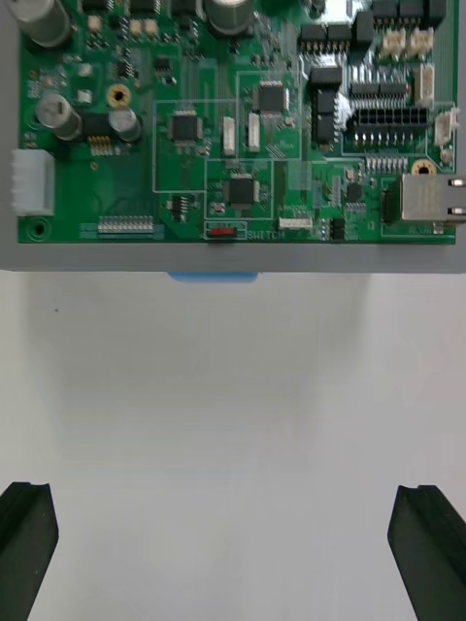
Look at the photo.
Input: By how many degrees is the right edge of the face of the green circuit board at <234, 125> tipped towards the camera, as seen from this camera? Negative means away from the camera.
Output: 2
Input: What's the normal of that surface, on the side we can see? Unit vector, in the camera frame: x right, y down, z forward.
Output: [-0.03, 0.03, -1.00]
